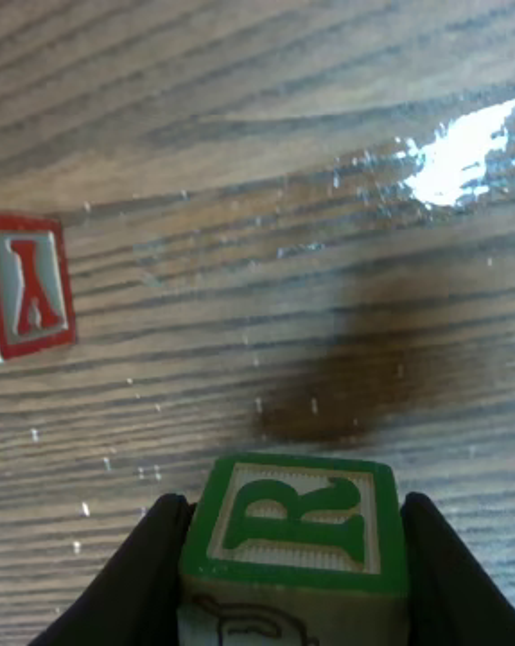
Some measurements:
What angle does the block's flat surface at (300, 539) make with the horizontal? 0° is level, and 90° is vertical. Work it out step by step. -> Normal (right, down, forward): (0.02, -0.89, -0.46)
Up: (-0.22, 0.11, -0.97)
Result: 70°
